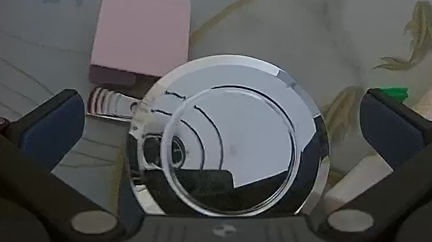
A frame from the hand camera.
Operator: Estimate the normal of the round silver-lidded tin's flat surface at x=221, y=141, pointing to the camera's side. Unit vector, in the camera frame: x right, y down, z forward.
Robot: (0.04, -0.21, -0.98)
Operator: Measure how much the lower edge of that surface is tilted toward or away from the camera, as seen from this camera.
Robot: 9 degrees toward
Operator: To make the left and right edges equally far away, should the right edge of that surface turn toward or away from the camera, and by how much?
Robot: turn it 3 degrees toward the camera
